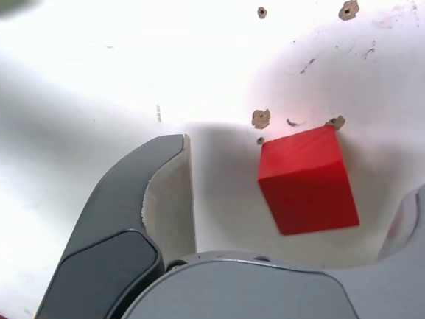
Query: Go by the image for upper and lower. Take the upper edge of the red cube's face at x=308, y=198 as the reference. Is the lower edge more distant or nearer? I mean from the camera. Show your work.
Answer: Normal (right, down, forward): x=-0.19, y=0.49, z=-0.85
Result: More distant
